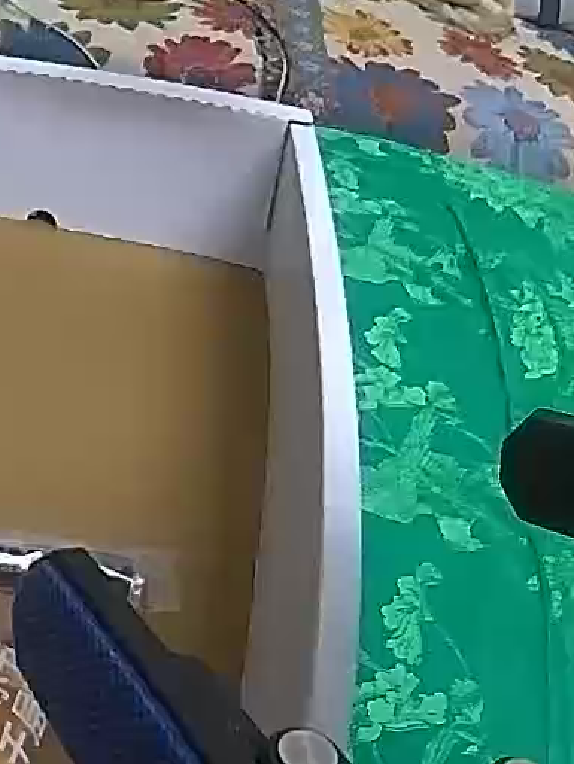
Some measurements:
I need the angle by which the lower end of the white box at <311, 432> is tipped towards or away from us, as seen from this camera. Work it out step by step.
Ends: lower <282, 740>; upper <289, 124>
Axis, upper to lower (right, down, forward): x=0.01, y=0.69, z=-0.72
Result: towards us by 49°
